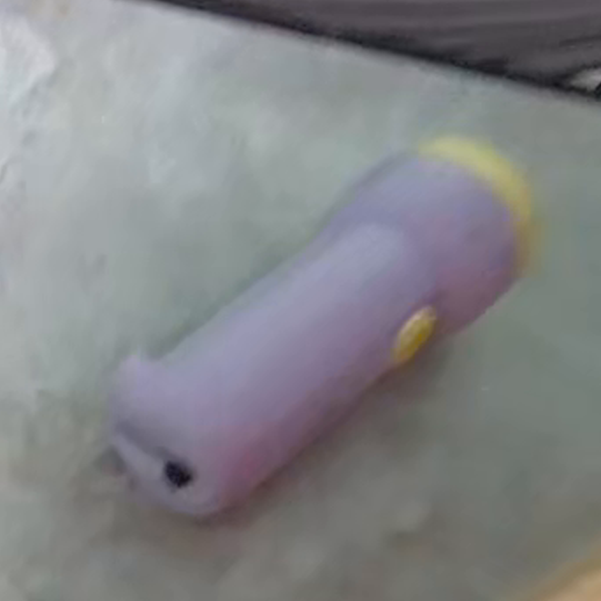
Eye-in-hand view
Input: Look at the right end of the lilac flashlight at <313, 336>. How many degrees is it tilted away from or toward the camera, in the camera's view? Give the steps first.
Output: Ends: right <514, 167>; left <136, 485>
Axis, left to right (right, down, forward): x=0.60, y=-0.50, z=0.62
Result: 39° away from the camera.
